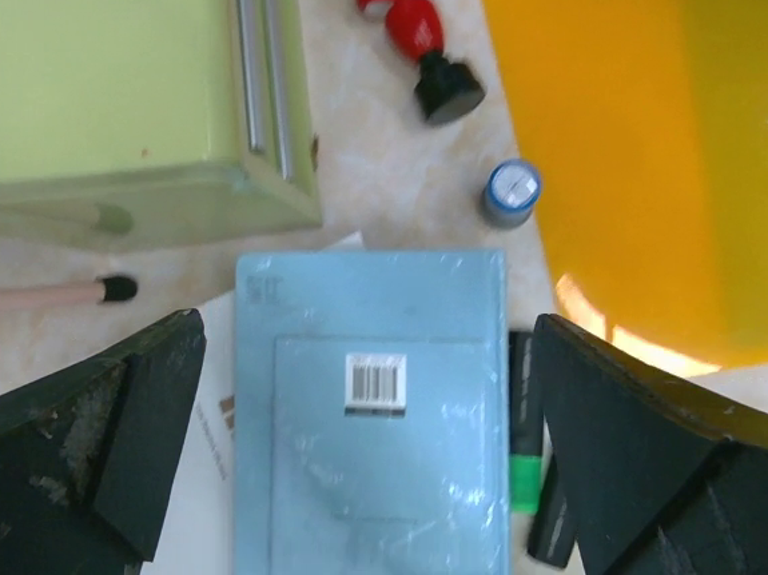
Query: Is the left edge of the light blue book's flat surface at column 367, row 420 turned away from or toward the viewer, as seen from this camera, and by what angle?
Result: 7° away from the viewer
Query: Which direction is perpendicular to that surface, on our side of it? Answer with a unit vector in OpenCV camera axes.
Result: [-0.09, -0.04, -0.99]
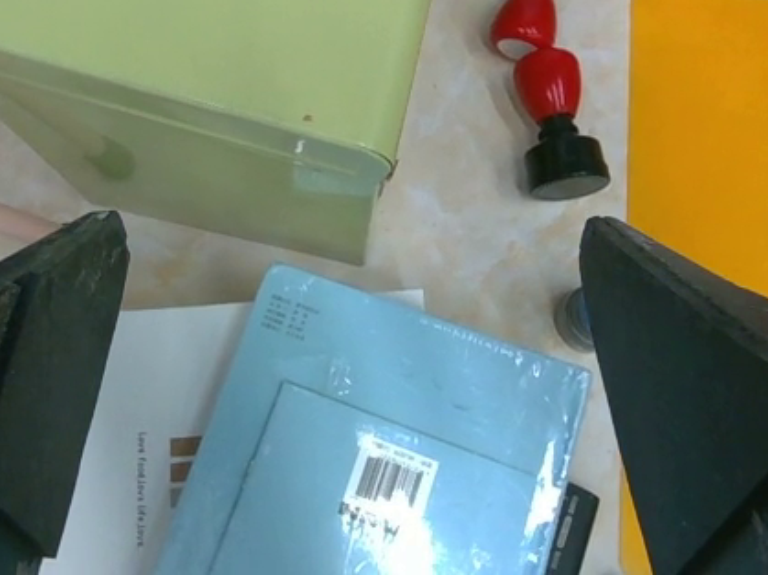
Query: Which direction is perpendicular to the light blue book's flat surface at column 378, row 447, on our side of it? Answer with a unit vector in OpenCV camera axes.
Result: [0.07, -0.17, -0.98]
